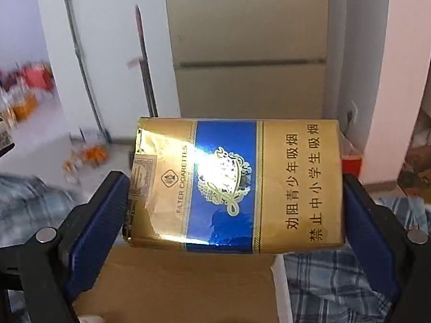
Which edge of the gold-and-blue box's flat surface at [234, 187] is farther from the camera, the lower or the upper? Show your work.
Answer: Normal (right, down, forward): [-0.16, -0.27, -0.95]
Result: Upper.
